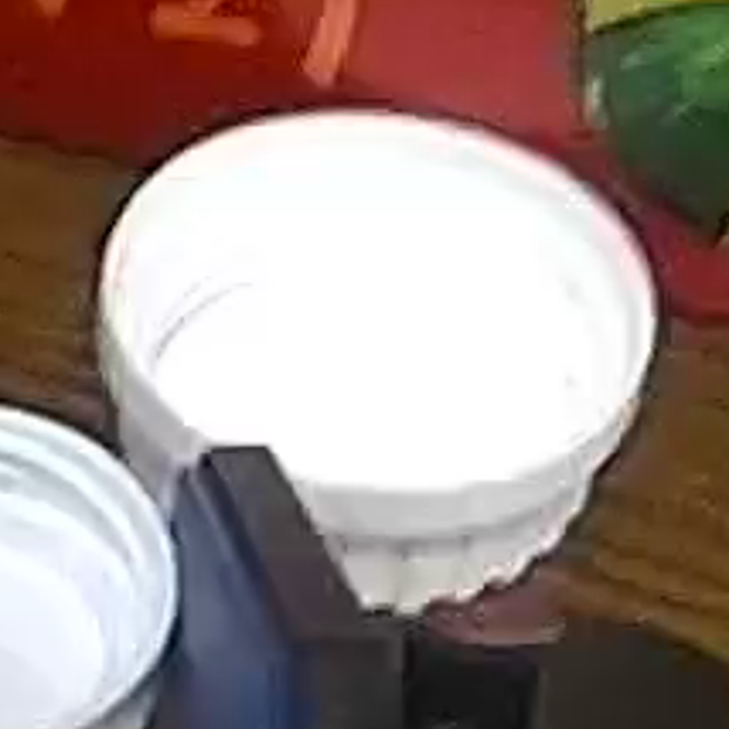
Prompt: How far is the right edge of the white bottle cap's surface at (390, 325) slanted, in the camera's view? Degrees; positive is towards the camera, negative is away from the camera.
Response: -7

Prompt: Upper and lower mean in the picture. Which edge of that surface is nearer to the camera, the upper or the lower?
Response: Lower.

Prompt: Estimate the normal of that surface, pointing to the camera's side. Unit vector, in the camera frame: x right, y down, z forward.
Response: (0.09, -0.69, -0.72)

